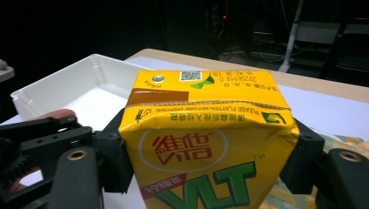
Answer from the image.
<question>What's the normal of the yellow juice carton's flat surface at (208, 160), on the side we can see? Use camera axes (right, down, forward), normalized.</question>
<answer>[-0.03, 0.55, -0.84]</answer>
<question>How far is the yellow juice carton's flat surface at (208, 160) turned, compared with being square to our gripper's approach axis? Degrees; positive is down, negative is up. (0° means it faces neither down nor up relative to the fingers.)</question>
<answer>16</answer>
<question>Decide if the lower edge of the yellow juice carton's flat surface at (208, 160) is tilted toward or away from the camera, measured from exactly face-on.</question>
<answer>away from the camera</answer>
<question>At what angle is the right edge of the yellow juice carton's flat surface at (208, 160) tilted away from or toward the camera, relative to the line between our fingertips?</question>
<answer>2° toward the camera</answer>
